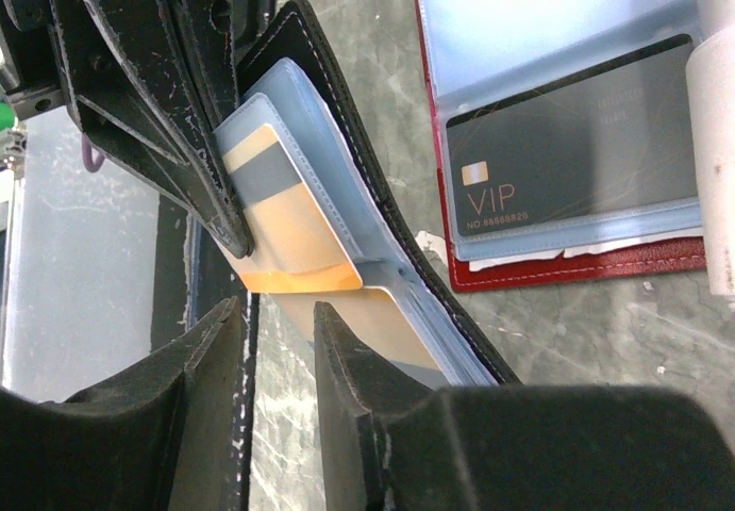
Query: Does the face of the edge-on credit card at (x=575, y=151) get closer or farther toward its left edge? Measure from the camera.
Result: farther
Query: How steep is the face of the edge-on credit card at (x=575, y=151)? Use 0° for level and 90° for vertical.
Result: 2°
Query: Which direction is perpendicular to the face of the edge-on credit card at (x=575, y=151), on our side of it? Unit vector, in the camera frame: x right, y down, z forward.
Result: x=-0.59, y=-0.05, z=-0.80
